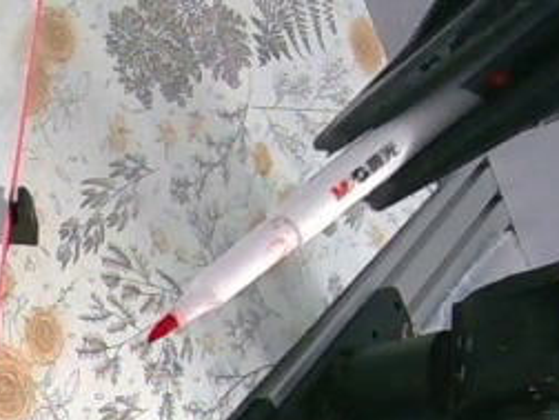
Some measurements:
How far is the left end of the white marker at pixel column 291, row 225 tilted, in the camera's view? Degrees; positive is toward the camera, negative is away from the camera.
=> 22
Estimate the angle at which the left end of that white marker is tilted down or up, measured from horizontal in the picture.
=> Down by 39°
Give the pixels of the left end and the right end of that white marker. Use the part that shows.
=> column 149, row 341 and column 465, row 84
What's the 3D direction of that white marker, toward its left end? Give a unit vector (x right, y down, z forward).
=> [-0.71, 0.60, -0.37]
